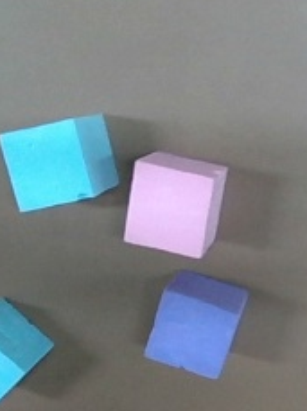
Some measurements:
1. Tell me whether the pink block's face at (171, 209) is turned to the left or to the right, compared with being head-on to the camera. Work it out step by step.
Normal (right, down, forward): x=-0.32, y=0.19, z=-0.93
Result: Left.
